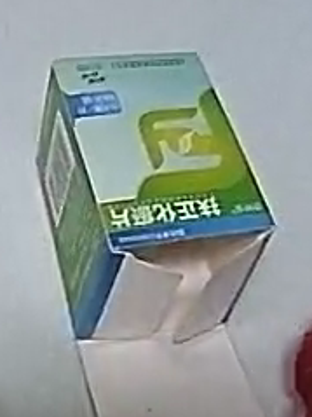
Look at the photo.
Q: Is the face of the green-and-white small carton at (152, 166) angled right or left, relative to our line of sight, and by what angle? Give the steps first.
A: Normal (right, down, forward): x=0.15, y=-0.62, z=-0.77
Result: right by 11 deg
